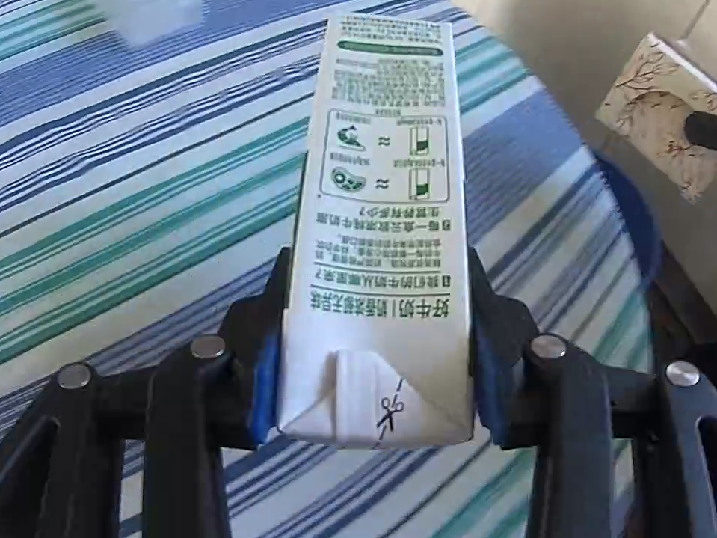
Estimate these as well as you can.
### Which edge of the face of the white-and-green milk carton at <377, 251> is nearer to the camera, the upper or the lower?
The lower edge

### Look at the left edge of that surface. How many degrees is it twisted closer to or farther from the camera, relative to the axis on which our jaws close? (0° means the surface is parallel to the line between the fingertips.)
0°

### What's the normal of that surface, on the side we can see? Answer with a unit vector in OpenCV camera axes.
[-0.02, -0.32, -0.95]

